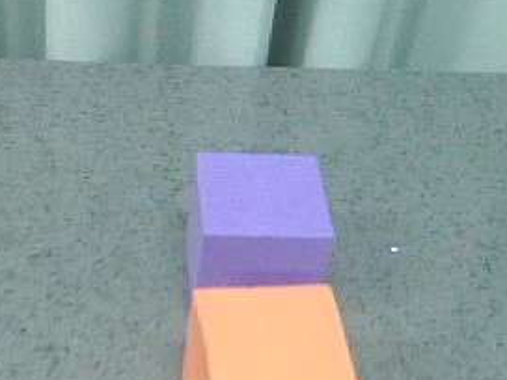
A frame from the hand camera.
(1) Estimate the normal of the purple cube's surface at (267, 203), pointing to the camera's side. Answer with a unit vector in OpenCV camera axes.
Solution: [0.13, -0.75, -0.64]
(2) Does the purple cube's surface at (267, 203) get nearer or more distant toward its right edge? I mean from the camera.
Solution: more distant
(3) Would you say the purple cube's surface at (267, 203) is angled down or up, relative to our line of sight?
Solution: up
